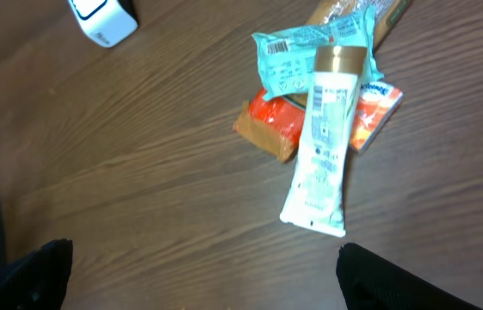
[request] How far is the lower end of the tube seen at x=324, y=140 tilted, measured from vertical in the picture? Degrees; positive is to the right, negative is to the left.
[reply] -11
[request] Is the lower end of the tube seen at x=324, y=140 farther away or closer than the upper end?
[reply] Farther away
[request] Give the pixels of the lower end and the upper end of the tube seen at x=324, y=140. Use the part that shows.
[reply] x=307, y=228 and x=342, y=46
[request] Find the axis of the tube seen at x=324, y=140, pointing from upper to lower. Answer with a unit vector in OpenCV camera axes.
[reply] (-0.06, 0.92, 0.39)
